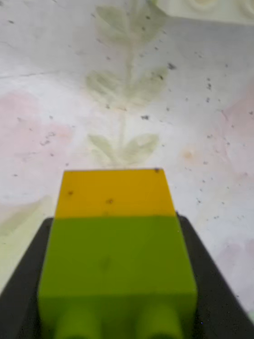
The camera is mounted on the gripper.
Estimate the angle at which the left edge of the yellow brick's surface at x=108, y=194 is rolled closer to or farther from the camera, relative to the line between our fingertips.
Farther from the camera by 1 degree.
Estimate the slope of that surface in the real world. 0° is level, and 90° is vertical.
85 degrees.
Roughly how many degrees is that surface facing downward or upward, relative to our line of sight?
Upward by 46 degrees.
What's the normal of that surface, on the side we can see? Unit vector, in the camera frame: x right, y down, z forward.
(0.02, -0.76, -0.65)
